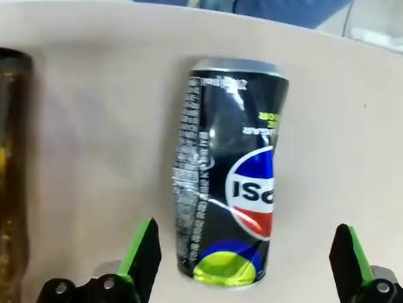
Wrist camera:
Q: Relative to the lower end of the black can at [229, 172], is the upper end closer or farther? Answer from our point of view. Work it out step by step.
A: Ends: upper [234, 58]; lower [224, 286]
Axis, lower to upper (right, down, forward): (0.03, -0.99, -0.15)
Result: Closer
